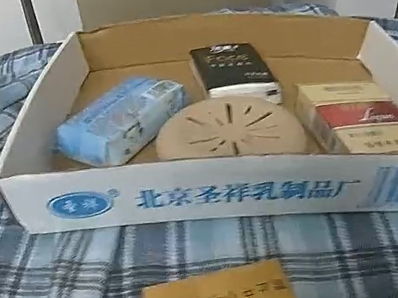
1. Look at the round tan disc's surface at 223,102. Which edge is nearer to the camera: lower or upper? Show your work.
Normal (right, down, forward): x=-0.07, y=-0.81, z=-0.58
Result: The lower edge
